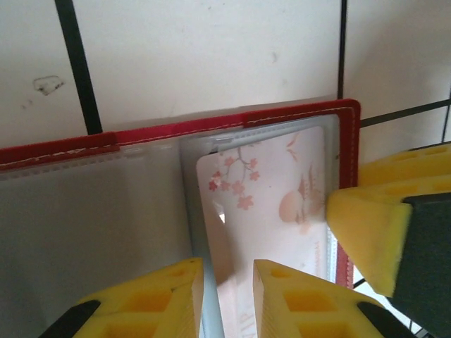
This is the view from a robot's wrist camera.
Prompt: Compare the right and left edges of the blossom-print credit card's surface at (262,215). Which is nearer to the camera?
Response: left

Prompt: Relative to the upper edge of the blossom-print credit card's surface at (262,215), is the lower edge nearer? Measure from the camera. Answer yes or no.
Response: no

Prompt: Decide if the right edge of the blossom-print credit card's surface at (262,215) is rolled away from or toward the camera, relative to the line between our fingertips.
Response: away

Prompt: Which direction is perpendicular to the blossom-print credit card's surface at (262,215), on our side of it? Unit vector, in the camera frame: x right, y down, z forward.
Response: x=0.50, y=0.21, z=-0.84

